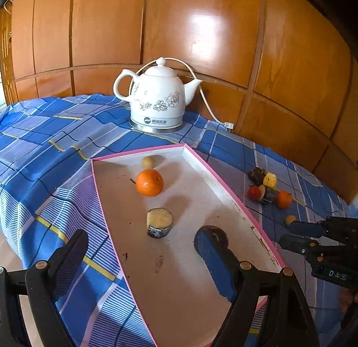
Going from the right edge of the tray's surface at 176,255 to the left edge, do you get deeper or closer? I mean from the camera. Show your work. Normal (right, down, forward): (0.20, -0.75, -0.63)
Result: closer
